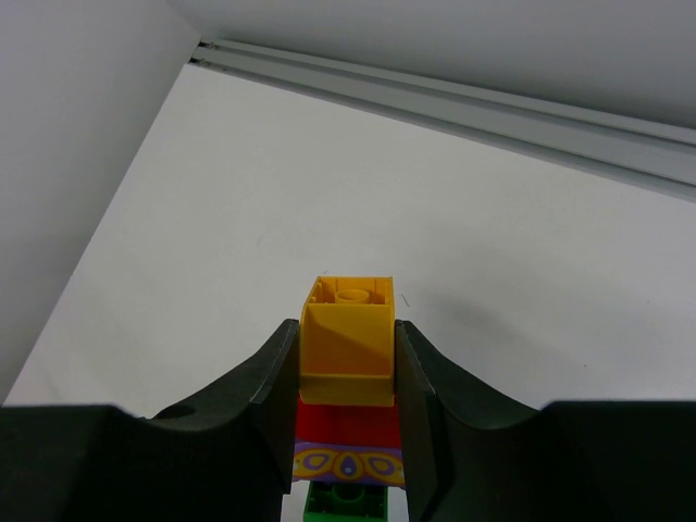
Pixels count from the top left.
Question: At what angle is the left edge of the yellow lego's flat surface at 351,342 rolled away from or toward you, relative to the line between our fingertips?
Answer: Away from me by 2°

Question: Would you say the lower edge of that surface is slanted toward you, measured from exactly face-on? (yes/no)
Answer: Yes

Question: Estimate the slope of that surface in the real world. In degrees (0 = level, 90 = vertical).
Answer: 28°

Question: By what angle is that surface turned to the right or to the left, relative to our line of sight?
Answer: To the left by 3°

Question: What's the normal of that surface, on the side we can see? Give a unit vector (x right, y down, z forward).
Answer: (-0.05, -0.41, -0.91)

